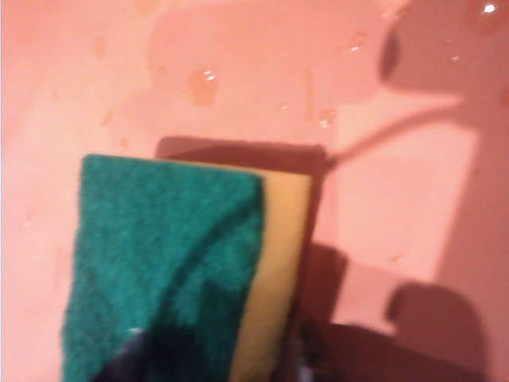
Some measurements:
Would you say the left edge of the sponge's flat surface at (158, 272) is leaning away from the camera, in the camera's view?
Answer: yes
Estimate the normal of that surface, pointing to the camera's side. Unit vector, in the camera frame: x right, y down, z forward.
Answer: x=-0.54, y=-0.05, z=-0.84
